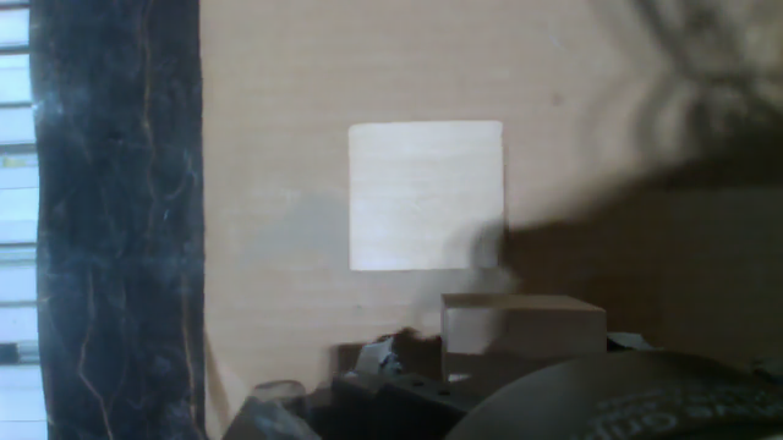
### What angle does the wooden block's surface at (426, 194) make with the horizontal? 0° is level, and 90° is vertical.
1°

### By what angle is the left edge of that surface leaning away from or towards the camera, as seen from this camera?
1° away from the camera

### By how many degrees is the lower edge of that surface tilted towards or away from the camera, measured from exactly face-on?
4° towards the camera

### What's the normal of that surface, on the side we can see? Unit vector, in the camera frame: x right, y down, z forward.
[-0.08, -0.03, -1.00]

